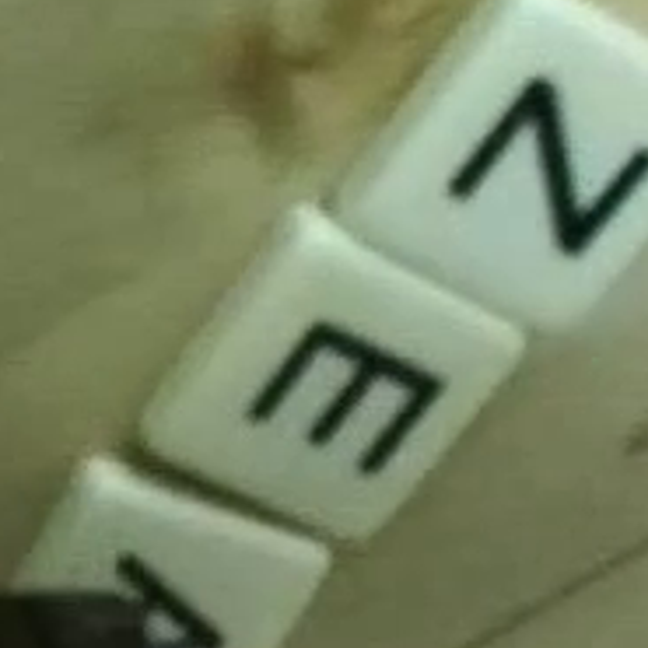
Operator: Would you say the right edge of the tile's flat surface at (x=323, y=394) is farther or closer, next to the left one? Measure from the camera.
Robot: farther
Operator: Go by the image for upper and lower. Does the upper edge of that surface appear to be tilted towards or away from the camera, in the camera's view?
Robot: towards the camera
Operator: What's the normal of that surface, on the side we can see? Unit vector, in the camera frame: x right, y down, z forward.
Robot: x=0.30, y=0.51, z=-0.81
